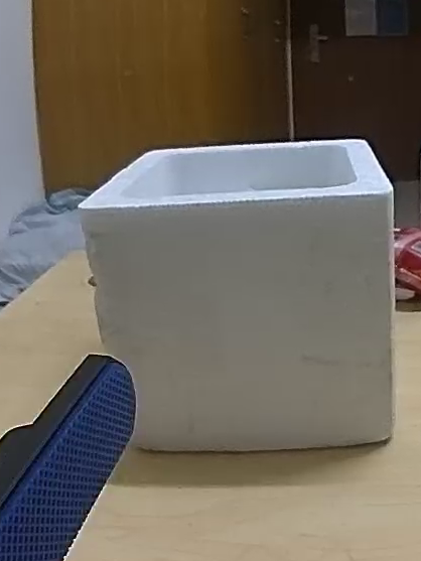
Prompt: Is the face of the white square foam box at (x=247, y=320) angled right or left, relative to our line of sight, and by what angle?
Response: 5 degrees left

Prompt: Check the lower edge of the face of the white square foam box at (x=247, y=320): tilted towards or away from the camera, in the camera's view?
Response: Away

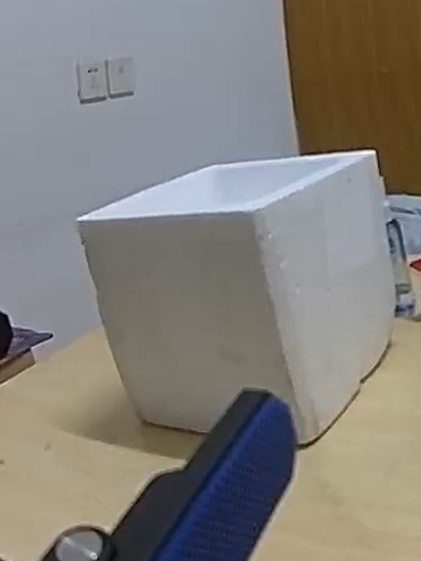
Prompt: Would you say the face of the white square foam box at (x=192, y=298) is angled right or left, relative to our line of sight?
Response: Left

